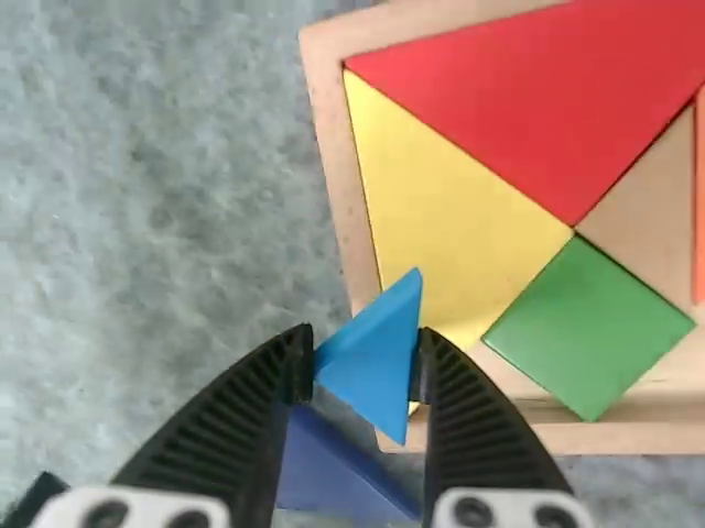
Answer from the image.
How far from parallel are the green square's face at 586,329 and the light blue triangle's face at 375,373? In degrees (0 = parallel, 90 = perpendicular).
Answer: 22°.
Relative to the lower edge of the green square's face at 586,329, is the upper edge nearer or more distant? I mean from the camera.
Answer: Nearer.
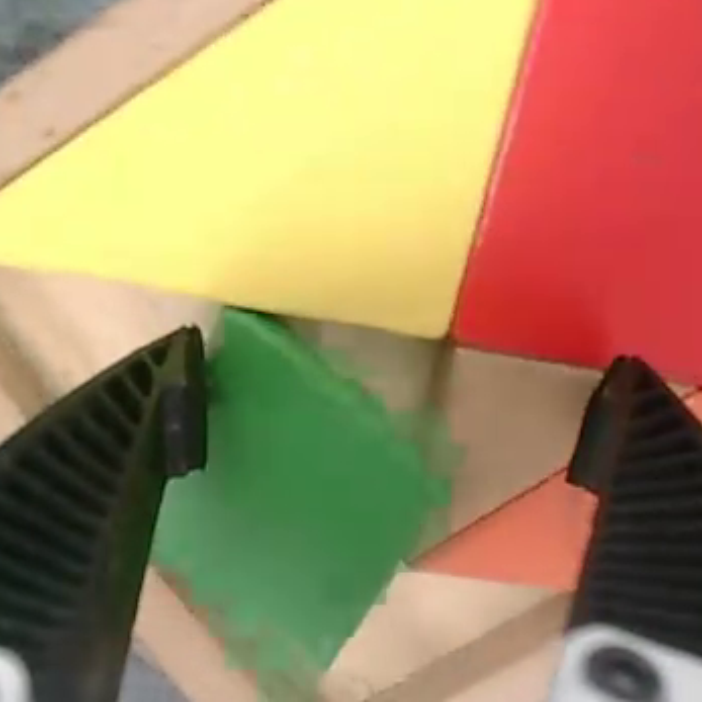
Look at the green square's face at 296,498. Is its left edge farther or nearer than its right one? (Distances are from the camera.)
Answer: Farther.
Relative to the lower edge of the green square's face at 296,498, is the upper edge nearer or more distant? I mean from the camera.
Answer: Nearer.
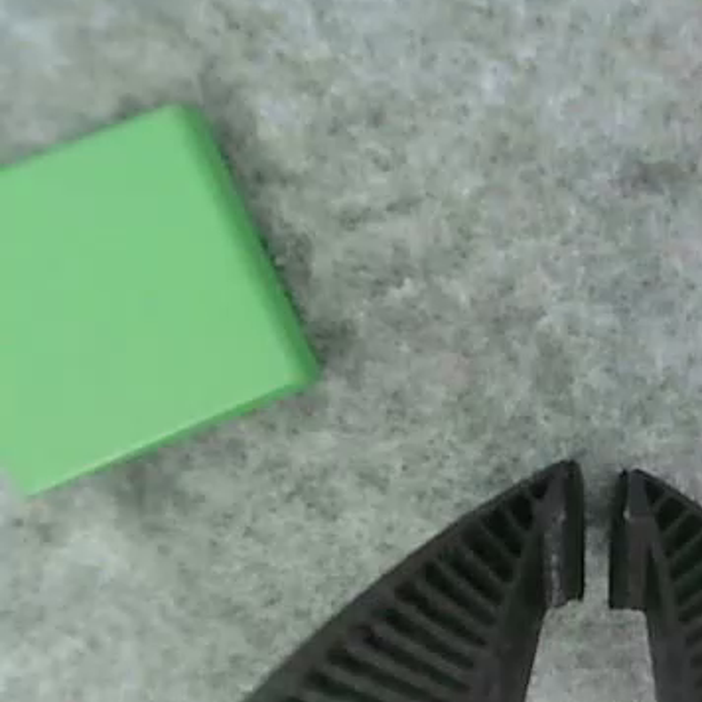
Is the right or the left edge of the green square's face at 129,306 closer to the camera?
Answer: Right.
